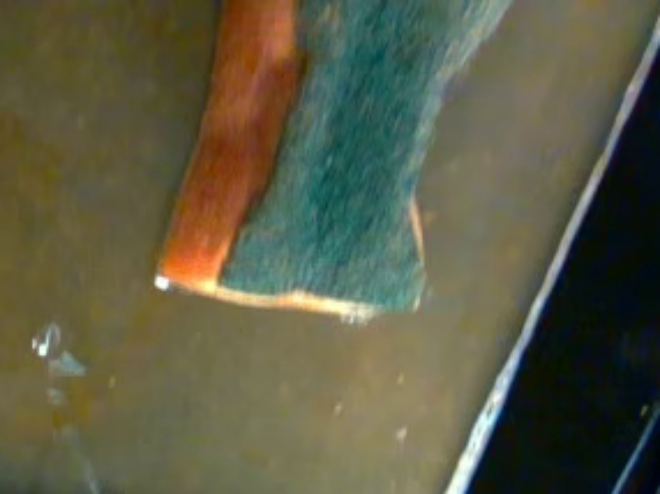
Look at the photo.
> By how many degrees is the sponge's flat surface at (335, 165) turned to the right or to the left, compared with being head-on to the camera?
22 degrees right
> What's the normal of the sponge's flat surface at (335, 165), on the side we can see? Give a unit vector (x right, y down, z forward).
x=0.37, y=0.14, z=-0.92
